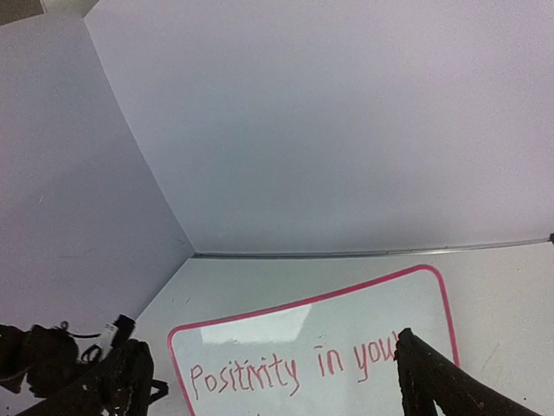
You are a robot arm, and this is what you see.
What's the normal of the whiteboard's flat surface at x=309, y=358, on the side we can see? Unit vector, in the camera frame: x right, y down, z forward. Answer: x=-0.19, y=-0.14, z=-0.97
